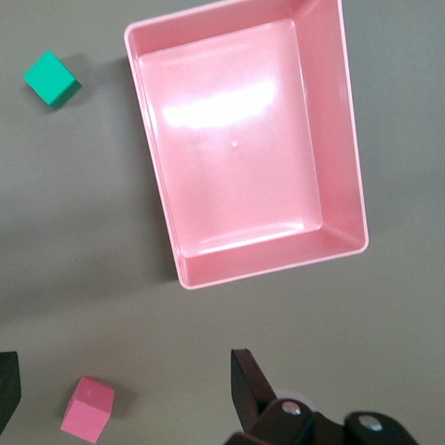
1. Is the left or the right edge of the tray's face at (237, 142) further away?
Right
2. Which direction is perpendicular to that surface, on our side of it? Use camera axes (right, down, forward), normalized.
[0.18, 0.21, -0.96]
